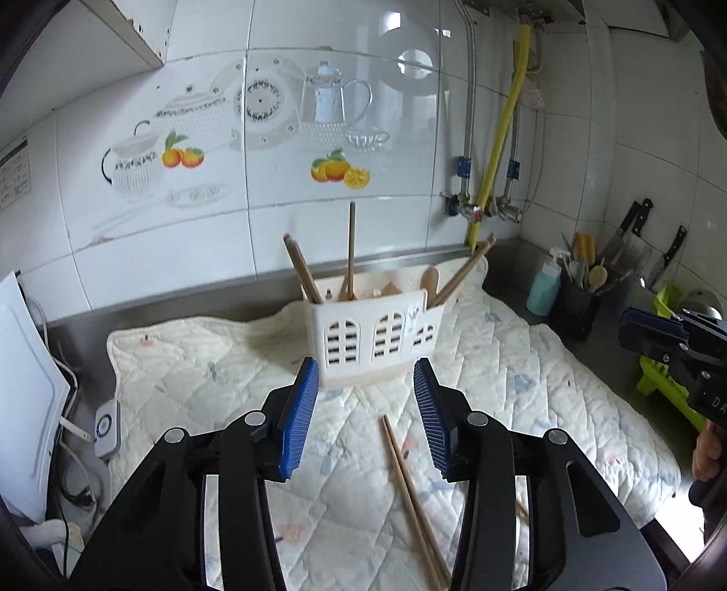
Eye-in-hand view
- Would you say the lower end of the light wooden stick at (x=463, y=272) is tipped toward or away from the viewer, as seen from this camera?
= away from the viewer
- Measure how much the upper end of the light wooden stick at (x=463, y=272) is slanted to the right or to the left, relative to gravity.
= to the right by 24 degrees
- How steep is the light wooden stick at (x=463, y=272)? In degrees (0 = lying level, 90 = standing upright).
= 63 degrees
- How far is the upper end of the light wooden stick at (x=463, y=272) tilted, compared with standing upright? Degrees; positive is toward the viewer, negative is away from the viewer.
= 15
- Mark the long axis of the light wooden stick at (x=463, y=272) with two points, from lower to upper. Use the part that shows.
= (x=430, y=309) and (x=494, y=234)
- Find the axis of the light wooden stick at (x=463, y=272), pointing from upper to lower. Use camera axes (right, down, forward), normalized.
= [-0.30, 0.56, 0.77]
